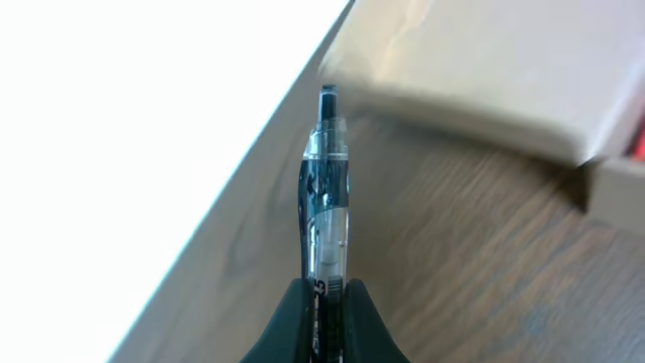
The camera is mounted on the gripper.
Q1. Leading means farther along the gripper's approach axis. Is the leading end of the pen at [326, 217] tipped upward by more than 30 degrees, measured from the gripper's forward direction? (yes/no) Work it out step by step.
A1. Ends: upper [326, 85]; lower [325, 361]
Axis, lower to upper (right, down, forward): (0.01, -0.98, 0.19)
Fingers: (0.01, -0.44, 0.90)
Result: yes

